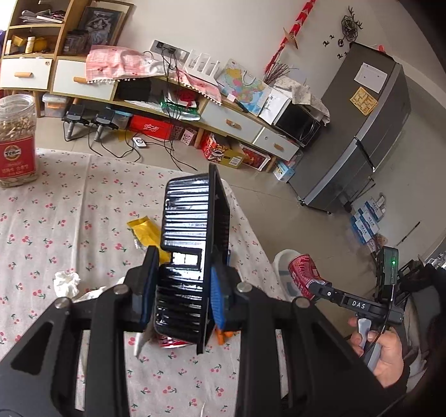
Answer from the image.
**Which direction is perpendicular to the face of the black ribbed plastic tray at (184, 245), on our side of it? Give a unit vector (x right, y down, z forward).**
[-0.29, -0.29, -0.91]

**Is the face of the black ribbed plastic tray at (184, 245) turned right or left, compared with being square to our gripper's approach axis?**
Left.

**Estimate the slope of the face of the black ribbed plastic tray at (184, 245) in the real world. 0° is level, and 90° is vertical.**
57 degrees.

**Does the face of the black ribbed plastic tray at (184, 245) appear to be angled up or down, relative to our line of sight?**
Up.

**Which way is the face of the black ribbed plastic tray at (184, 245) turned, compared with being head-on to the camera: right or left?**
Left.

